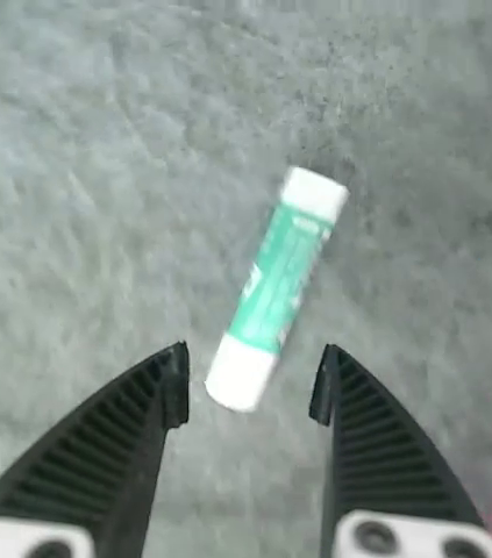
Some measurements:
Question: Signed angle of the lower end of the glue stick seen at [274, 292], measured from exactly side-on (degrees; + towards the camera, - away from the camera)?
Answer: -8

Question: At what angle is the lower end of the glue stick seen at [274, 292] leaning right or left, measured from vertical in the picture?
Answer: 23° left

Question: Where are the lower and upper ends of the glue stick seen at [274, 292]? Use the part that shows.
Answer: [226, 407] and [324, 176]

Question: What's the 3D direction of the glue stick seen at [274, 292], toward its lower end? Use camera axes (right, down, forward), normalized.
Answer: (-0.38, 0.92, 0.13)

